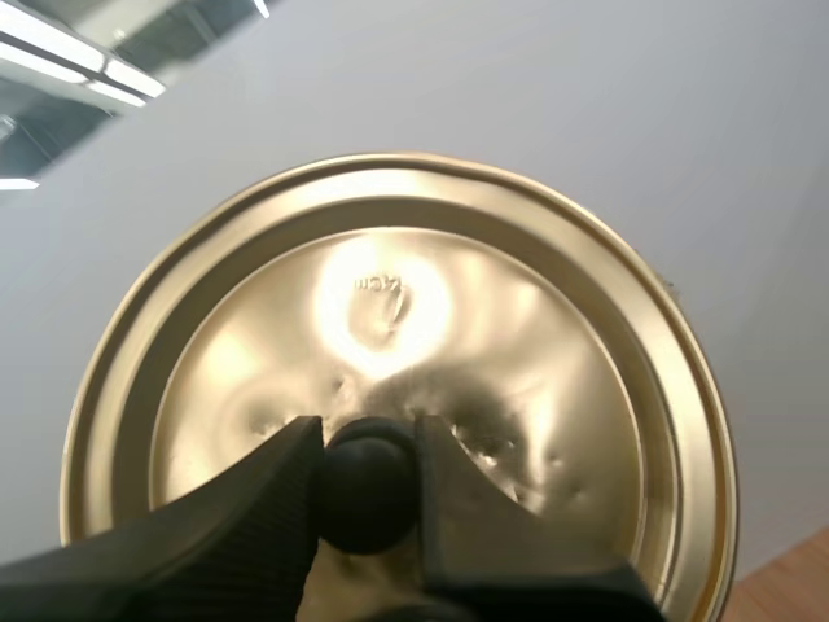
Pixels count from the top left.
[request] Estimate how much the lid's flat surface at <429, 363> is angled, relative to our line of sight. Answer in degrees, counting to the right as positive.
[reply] -3
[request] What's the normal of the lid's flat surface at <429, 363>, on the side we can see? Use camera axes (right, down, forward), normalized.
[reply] x=-0.08, y=-0.09, z=-0.99
